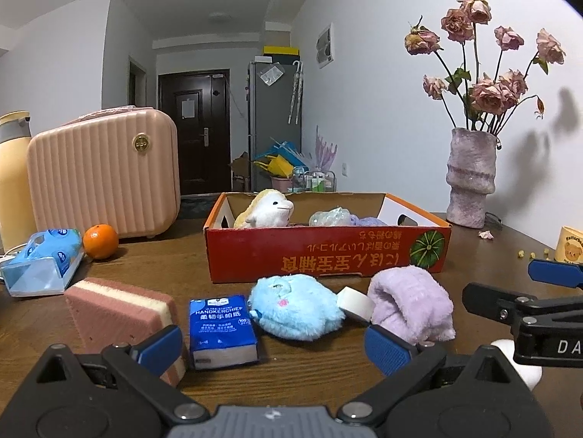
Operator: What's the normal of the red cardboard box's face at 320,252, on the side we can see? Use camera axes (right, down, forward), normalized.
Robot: [0.13, 0.31, -0.94]
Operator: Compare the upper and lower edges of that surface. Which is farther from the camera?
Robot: lower
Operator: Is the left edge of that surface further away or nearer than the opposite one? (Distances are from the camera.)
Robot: nearer
